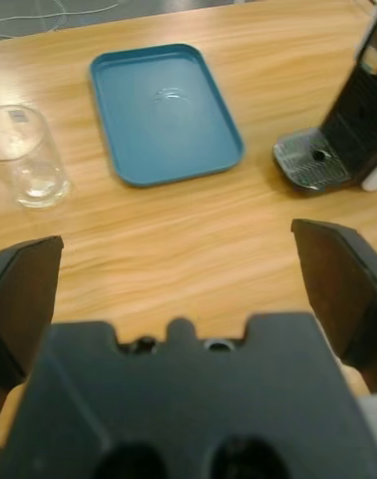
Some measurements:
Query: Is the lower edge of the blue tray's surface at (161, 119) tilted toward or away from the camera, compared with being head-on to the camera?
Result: toward
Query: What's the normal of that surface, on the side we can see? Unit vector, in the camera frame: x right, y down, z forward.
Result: [0.09, -0.43, -0.90]
